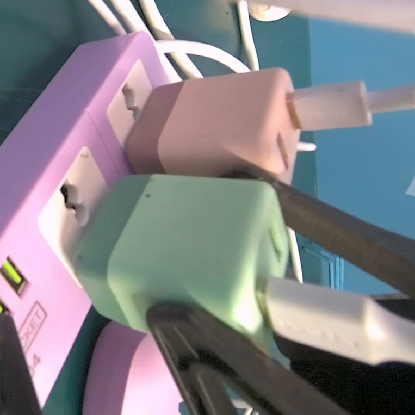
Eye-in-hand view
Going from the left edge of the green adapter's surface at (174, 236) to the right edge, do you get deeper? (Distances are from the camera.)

No

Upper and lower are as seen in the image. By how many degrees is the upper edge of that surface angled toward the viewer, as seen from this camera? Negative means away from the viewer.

-40

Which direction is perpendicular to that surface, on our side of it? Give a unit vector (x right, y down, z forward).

[-0.17, -0.68, -0.72]

